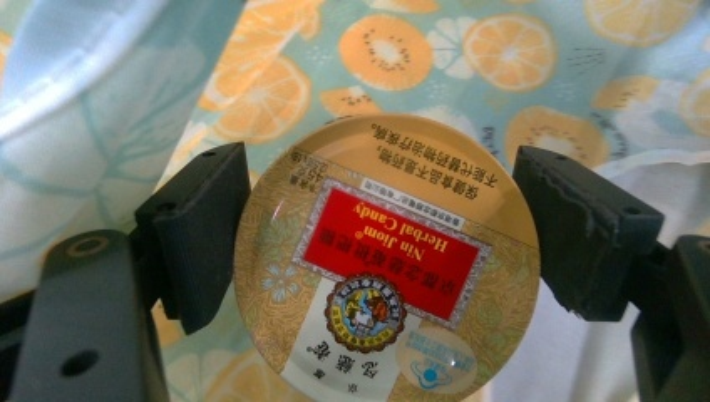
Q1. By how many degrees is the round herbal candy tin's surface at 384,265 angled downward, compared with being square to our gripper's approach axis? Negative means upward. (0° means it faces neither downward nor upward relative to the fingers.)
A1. -19

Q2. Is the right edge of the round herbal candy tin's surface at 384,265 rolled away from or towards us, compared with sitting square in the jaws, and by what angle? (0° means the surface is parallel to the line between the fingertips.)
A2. towards by 1°

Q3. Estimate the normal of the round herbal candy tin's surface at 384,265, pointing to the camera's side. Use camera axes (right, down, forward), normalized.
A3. [-0.01, -0.02, -1.00]

